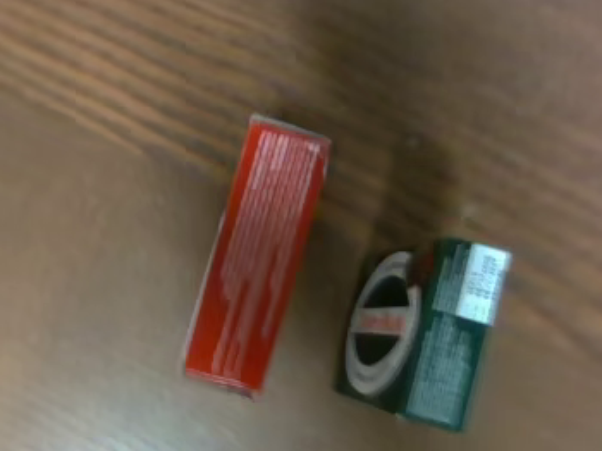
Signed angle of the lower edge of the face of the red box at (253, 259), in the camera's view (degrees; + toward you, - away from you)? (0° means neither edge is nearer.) 7
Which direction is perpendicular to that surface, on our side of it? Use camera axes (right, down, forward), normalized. [0.14, -0.19, -0.97]
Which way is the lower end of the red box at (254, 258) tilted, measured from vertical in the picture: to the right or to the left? To the left.
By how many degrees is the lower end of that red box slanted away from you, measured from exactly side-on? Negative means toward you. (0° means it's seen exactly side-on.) -9
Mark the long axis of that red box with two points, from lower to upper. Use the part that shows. (216, 385) and (294, 124)
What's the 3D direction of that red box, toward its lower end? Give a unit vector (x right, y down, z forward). [-0.27, 0.94, -0.22]
